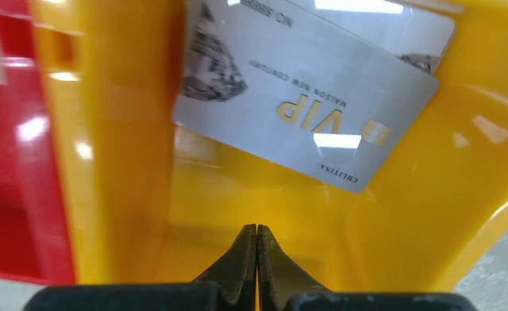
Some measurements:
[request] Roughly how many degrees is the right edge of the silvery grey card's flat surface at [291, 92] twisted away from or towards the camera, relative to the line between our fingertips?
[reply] 1° towards the camera
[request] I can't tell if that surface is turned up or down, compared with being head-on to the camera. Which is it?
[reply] down
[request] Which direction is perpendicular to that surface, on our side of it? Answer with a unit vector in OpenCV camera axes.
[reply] [-0.04, 0.45, -0.89]
